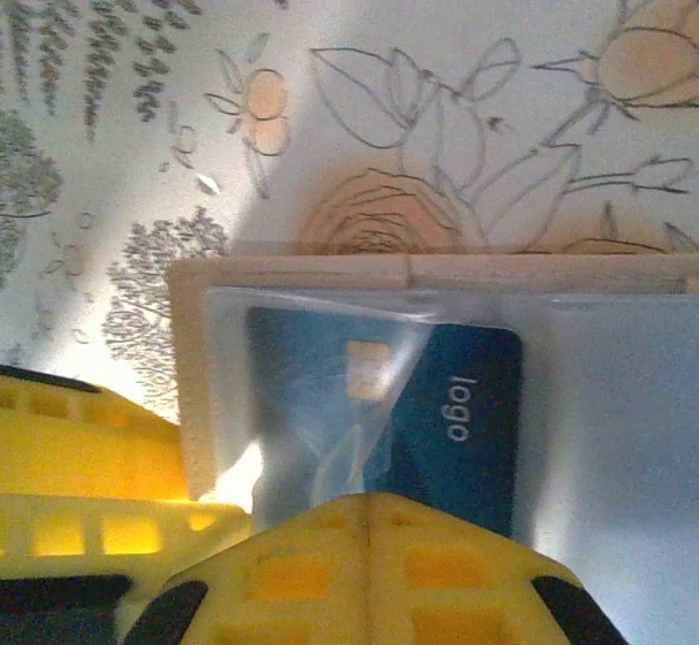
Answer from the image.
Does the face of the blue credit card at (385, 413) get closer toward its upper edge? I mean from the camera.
yes
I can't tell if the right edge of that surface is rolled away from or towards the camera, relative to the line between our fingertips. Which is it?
towards
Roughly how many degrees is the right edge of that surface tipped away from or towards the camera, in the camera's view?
26° towards
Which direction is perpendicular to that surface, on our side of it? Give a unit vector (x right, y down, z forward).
[-0.47, 0.16, -0.87]
